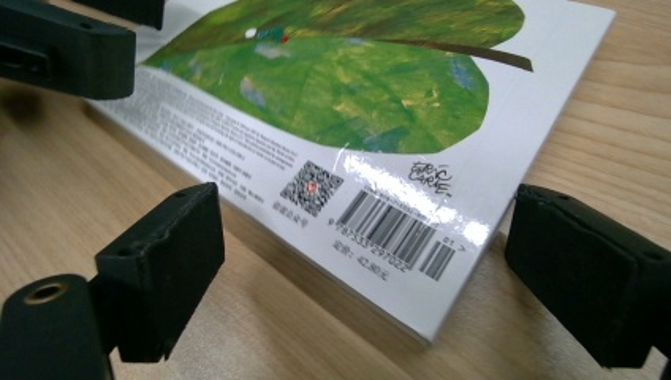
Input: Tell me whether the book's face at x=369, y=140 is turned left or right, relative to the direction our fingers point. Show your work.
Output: Normal (right, down, forward): x=-0.18, y=-0.43, z=-0.89
Fingers: x=-0.01, y=-0.29, z=0.96
Result: left
